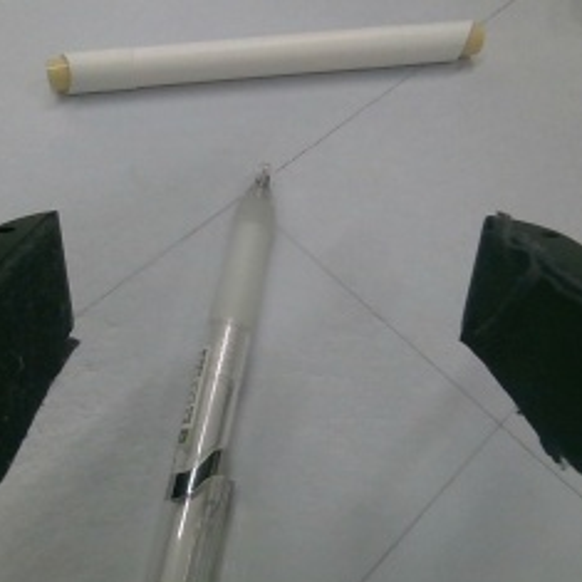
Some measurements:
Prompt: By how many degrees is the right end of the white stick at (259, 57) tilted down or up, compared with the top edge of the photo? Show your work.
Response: Ends: right (482, 41); left (47, 74)
Result: Up by 4 degrees.

